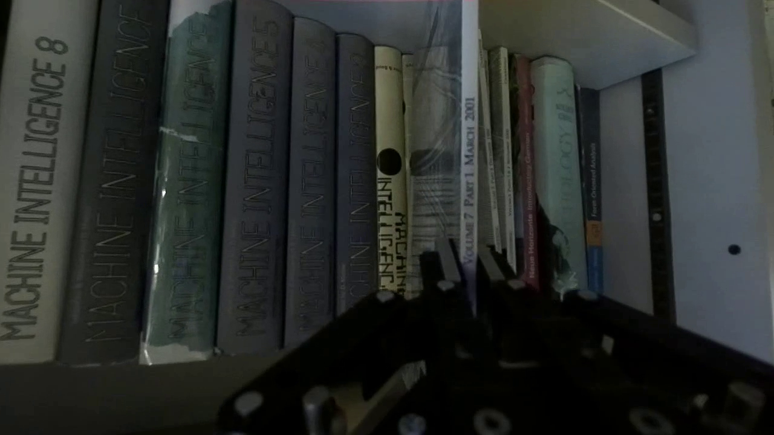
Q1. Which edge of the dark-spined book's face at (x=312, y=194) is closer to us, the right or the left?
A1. the left edge

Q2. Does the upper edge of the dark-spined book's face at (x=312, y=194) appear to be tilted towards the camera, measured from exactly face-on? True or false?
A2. false

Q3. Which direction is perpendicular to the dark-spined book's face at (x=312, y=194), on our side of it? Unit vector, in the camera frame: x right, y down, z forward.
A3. [0.56, -0.09, -0.82]

